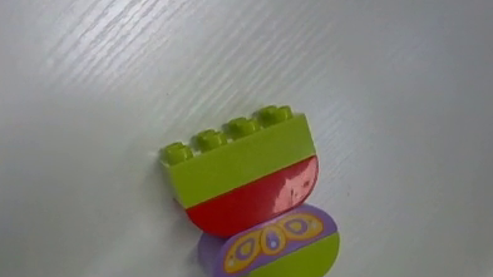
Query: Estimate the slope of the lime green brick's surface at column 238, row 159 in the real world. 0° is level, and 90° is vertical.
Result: 2°.
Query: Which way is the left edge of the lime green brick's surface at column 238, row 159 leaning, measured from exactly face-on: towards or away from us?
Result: Towards.
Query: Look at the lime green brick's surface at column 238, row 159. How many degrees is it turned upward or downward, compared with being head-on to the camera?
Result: Down by 5°.
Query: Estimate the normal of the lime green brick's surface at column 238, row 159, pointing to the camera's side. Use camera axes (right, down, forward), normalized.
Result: [0.30, 0.04, -0.95]
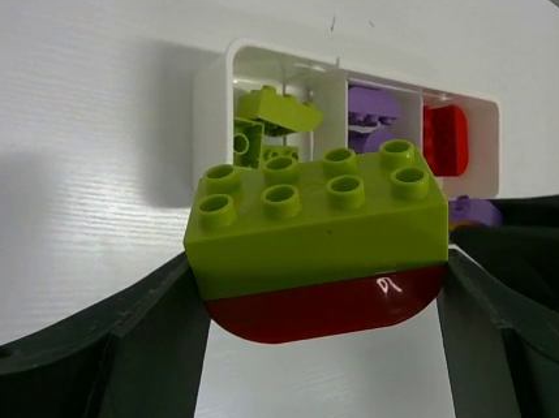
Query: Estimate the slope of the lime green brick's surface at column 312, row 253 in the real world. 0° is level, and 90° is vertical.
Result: 45°.
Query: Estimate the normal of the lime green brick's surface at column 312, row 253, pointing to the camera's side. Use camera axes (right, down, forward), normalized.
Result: [0.00, 0.49, -0.87]
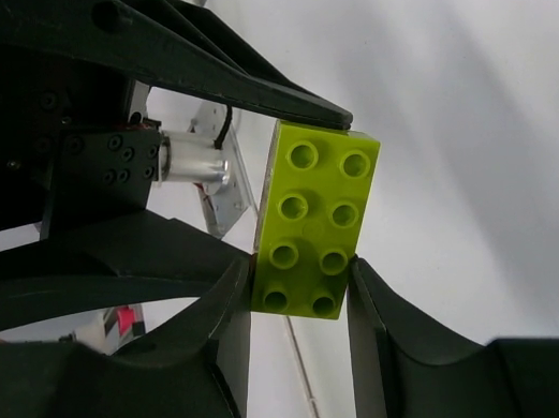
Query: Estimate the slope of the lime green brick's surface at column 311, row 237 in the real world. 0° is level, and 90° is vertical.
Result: 61°.
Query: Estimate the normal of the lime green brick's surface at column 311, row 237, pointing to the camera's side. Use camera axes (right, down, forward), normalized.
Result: [0.05, 0.23, -0.97]
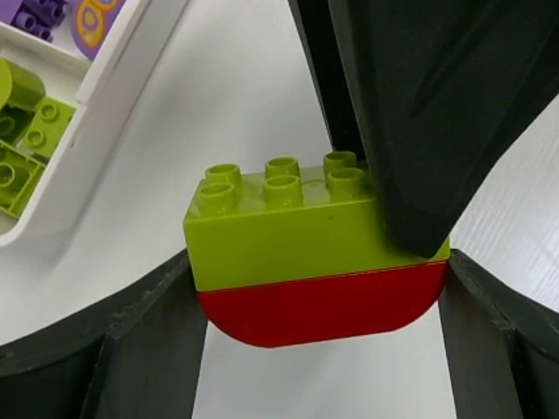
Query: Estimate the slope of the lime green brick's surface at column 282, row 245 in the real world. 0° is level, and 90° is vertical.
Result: 30°.
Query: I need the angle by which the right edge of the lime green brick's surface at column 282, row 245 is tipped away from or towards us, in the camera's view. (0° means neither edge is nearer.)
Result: 0°.
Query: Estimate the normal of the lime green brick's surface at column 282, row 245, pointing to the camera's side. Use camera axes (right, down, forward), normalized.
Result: [-0.01, 0.39, -0.92]
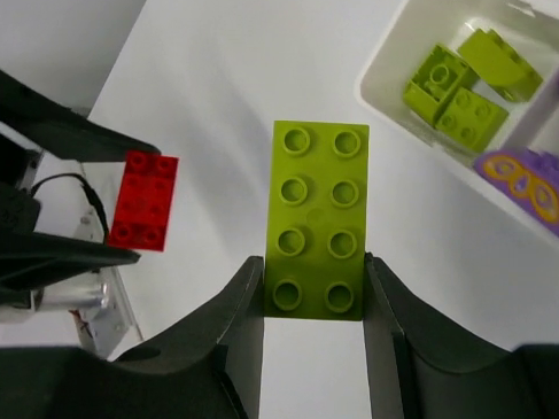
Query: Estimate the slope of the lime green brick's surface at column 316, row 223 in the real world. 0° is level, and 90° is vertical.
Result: 41°.
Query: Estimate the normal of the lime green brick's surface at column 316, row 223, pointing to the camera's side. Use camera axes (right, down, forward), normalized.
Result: [-0.07, -0.16, -0.99]
